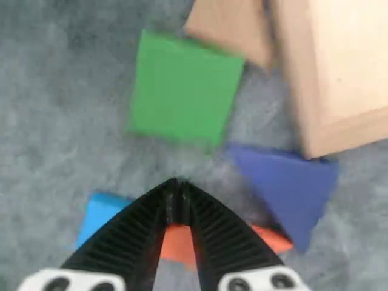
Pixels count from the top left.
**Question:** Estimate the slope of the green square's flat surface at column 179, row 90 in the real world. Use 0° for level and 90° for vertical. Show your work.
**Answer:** Normal (right, down, forward): x=0.06, y=0.37, z=-0.93
Up: x=0.06, y=0.37, z=-0.93
Result: 0°

